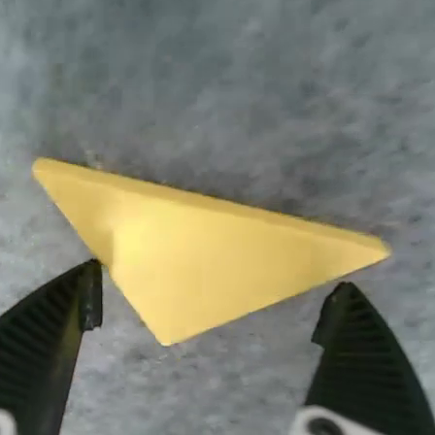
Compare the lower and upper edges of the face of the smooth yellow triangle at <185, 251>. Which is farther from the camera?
lower
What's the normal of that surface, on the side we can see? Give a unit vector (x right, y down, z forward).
[0.05, 0.52, -0.85]
